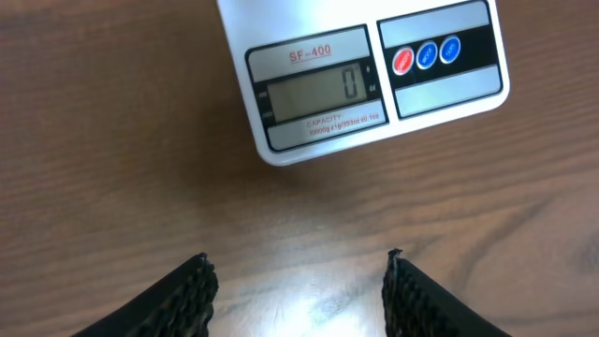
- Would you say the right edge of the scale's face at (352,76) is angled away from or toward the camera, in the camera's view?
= away
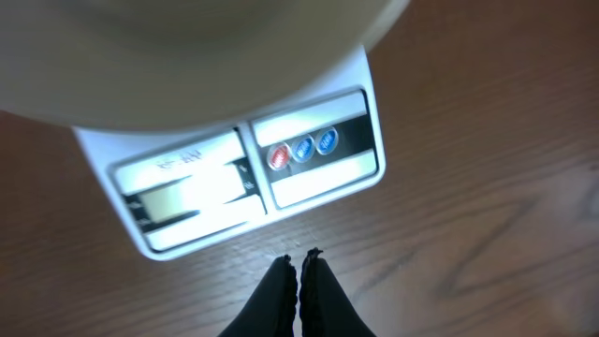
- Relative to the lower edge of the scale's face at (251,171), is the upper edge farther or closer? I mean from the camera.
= closer
